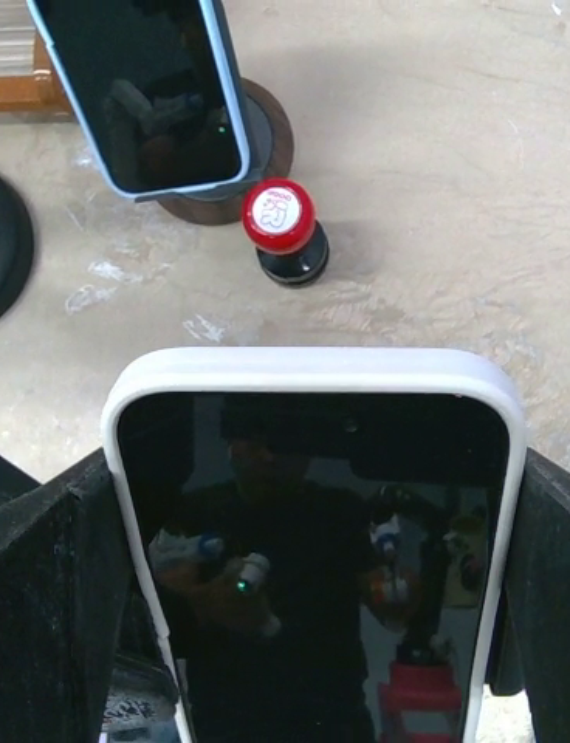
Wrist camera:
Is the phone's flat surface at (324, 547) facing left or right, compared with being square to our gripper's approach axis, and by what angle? 2 degrees left
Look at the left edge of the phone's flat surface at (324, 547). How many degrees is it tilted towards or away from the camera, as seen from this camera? 3 degrees away
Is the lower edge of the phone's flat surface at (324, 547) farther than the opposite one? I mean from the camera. yes
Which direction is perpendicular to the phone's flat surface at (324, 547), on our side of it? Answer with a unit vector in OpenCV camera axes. [-0.09, 0.45, -0.89]
